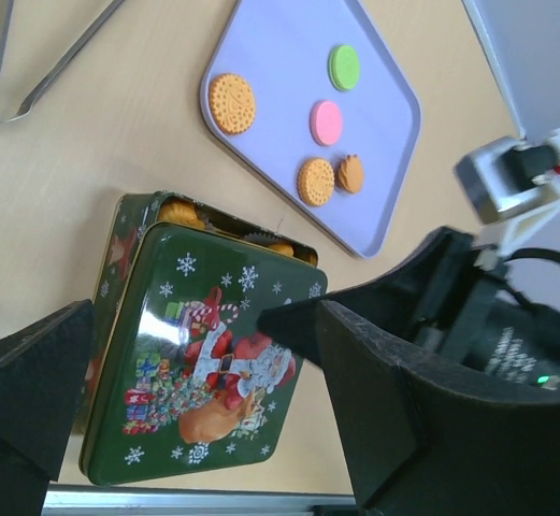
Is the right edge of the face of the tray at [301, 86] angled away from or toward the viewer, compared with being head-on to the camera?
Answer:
Away
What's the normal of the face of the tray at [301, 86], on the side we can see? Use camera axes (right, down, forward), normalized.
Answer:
x=0.73, y=0.11, z=-0.67
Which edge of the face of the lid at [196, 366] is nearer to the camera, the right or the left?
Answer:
Left
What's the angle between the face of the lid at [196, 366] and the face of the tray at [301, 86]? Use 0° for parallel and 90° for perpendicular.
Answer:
4°
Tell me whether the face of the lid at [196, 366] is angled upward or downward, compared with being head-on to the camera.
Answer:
Down
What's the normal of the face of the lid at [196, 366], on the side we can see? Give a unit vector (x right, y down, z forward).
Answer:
x=0.71, y=0.18, z=-0.68
